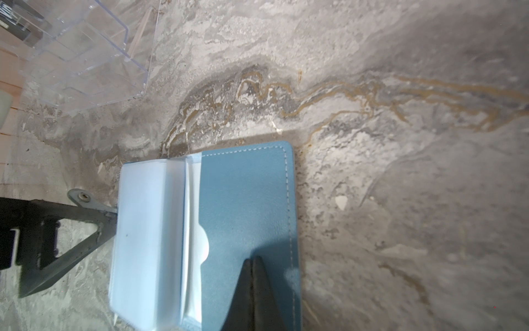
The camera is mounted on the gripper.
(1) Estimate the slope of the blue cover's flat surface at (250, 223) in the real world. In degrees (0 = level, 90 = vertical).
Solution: 3 deg
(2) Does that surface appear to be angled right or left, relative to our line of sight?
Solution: left
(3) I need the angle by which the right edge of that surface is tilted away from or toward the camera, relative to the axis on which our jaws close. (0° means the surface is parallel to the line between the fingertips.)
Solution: 27 deg toward
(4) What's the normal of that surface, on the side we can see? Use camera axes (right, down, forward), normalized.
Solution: x=-0.38, y=-0.09, z=-0.92
